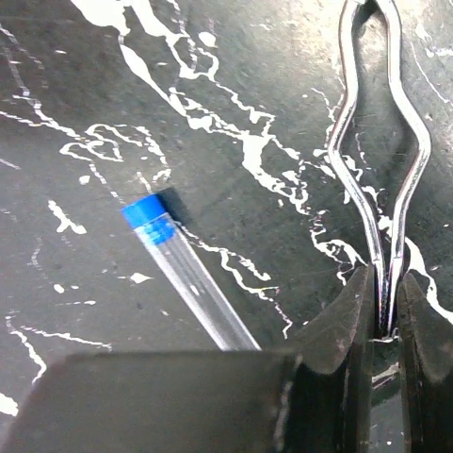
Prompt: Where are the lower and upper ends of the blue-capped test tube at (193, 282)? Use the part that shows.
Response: (248, 358) and (135, 201)

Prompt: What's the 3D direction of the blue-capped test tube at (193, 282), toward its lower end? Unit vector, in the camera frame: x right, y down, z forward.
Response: x=0.50, y=0.84, z=0.18

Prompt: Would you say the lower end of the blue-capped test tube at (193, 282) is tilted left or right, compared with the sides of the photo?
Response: Right.

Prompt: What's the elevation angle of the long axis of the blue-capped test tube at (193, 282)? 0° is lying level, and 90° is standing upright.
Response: 4°.

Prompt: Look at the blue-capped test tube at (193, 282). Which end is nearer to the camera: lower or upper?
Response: The upper end.

